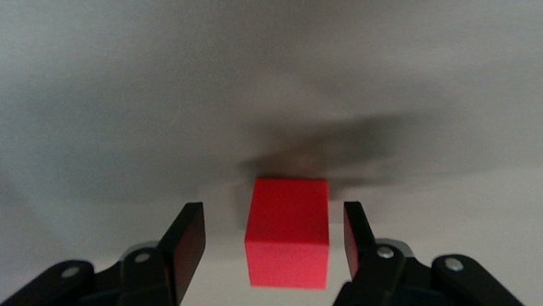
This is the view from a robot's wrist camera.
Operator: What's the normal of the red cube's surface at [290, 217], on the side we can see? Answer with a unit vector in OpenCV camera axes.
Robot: x=-0.05, y=-0.68, z=-0.73
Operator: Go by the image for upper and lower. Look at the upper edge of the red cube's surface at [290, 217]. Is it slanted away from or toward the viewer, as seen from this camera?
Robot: away
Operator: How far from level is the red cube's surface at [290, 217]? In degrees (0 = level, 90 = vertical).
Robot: 87°
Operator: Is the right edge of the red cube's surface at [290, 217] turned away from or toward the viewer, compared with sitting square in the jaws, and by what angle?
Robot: 0°
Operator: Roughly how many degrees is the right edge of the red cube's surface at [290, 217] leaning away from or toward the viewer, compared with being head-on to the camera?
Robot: toward by 1°
